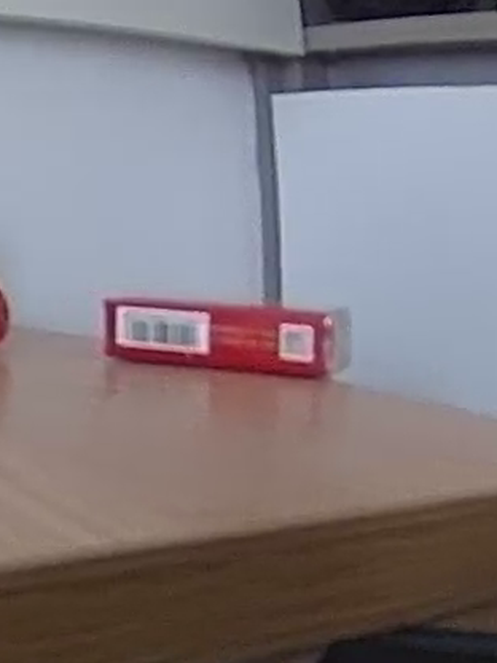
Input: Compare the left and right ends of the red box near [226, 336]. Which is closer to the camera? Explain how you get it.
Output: Ends: right [347, 348]; left [104, 327]
Axis, left to right (right, down, forward): (0.97, 0.05, -0.25)
Result: Right
